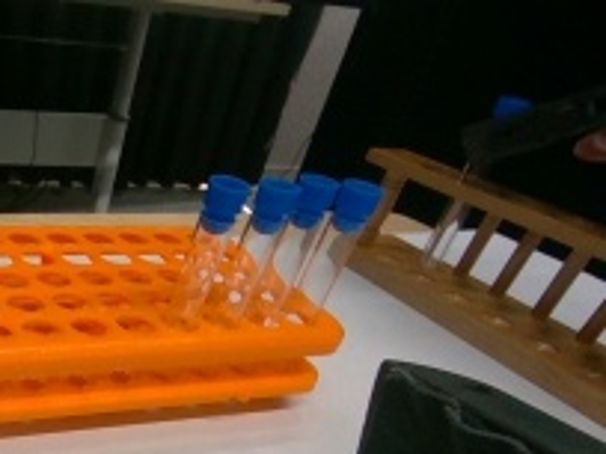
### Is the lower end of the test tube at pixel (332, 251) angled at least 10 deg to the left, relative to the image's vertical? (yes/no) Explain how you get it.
Ends: lower (301, 316); upper (365, 181)
Result: yes

